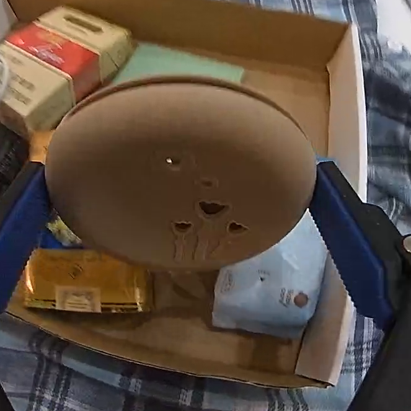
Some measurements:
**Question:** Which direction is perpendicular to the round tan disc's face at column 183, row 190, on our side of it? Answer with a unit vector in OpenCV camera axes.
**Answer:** (0.00, 0.75, -0.66)

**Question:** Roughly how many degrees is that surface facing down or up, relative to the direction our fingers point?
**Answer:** 12 deg down

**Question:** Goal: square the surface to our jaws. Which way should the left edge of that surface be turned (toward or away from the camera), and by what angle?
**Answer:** Turn it 3 deg toward the camera

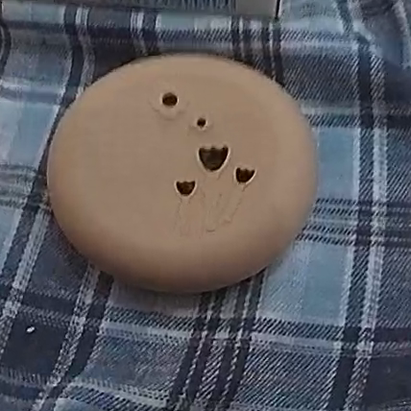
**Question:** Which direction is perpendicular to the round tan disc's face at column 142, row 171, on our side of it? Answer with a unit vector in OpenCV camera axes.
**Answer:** (-0.05, -0.39, -0.92)

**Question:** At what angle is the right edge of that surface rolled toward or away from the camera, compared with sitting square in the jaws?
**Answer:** 4 deg toward

